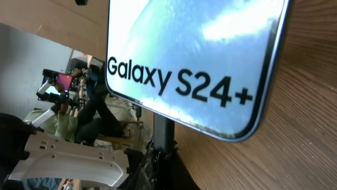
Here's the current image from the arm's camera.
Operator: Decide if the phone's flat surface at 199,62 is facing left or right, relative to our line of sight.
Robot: left
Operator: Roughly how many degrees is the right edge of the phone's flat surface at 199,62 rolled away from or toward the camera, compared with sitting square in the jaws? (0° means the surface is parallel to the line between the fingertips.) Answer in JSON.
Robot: {"direction": "toward", "degrees": 35}
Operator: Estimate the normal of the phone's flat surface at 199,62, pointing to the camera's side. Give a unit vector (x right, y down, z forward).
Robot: [-0.58, 0.06, -0.82]
